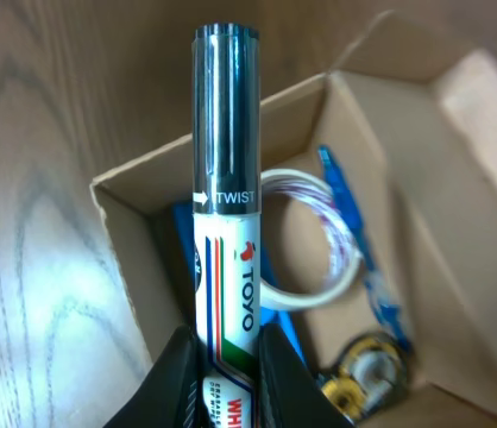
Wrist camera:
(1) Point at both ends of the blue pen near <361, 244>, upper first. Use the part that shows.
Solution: <324, 144> and <401, 353>
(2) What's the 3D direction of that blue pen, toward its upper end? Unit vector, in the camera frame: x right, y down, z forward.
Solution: [-0.36, -0.93, -0.09]
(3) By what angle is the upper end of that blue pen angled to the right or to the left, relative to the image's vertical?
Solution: Left by 20 deg
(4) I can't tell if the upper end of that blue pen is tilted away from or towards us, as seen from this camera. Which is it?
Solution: Towards
